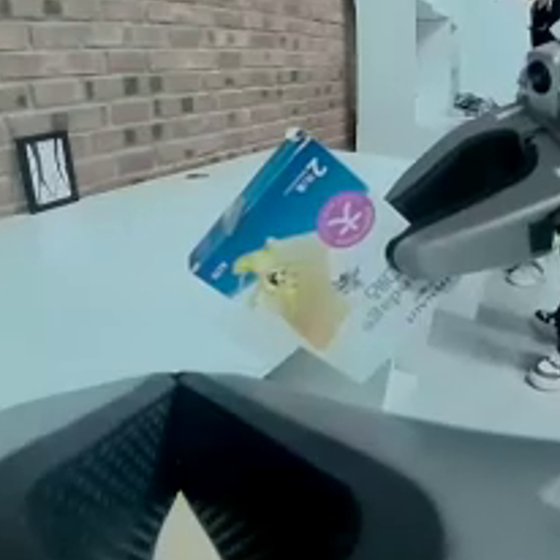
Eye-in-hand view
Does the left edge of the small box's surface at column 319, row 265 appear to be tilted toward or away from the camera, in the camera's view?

toward

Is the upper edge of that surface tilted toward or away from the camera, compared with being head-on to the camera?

toward

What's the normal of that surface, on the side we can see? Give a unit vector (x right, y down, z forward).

(0.25, 0.49, -0.83)

